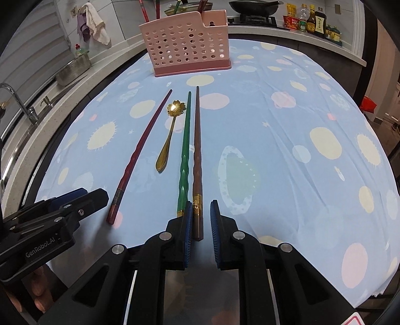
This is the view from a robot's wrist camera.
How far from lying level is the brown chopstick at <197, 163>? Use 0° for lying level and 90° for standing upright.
1 degree
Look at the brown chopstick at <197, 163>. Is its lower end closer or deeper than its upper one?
Closer
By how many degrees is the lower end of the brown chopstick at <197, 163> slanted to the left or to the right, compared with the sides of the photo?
0 degrees
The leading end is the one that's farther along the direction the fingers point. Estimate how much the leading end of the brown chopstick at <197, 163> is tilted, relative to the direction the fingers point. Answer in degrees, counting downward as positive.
-41
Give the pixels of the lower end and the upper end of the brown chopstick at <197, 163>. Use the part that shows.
<198, 241> and <197, 86>
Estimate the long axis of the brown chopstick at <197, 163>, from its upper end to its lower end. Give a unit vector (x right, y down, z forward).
(0.01, 0.81, -0.59)
